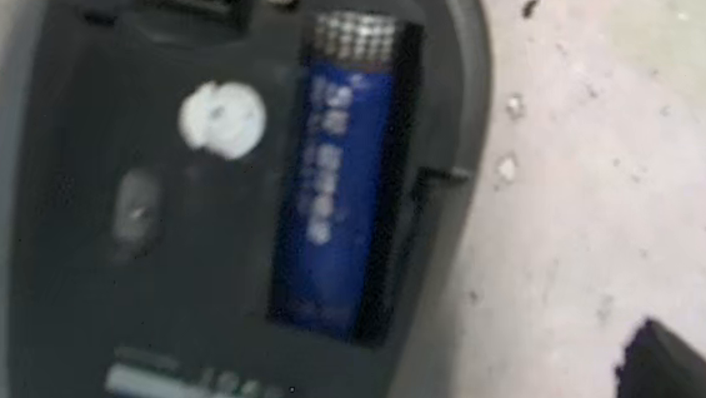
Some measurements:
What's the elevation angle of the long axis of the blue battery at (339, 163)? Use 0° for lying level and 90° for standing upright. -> 7 deg
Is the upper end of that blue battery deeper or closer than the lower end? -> closer
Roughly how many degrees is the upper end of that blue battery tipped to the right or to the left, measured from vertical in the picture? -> 7 deg right
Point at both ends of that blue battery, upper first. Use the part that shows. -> (358, 10) and (318, 332)
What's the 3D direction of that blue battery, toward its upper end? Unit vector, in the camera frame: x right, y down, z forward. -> x=0.15, y=-0.88, z=-0.46
